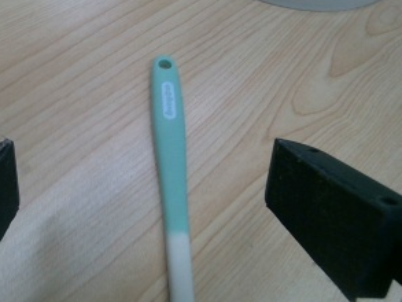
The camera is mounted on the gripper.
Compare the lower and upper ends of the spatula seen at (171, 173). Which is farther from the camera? The upper end.
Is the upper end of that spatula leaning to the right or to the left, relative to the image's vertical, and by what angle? To the left by 4 deg.
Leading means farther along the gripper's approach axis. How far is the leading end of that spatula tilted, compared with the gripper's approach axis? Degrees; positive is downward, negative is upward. -49
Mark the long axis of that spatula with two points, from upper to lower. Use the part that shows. (162, 56) and (181, 301)
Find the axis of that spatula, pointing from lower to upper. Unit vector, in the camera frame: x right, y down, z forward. [-0.10, -0.93, 0.35]
